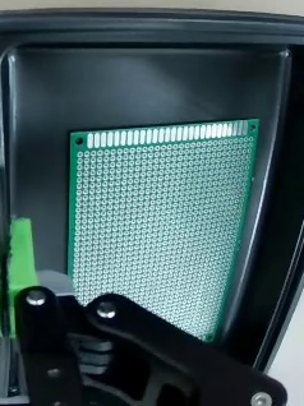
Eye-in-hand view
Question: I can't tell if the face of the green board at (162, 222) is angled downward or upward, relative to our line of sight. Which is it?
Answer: Downward.

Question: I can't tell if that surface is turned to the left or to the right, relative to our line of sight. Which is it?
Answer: To the right.

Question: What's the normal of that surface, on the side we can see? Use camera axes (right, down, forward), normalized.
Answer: x=0.37, y=0.45, z=-0.81

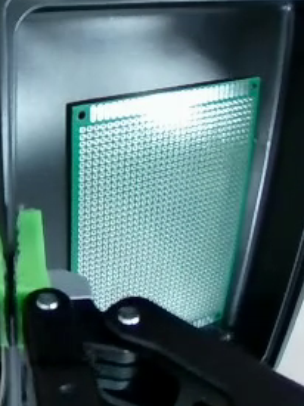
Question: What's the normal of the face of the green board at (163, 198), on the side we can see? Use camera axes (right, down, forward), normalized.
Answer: x=0.50, y=0.46, z=-0.73

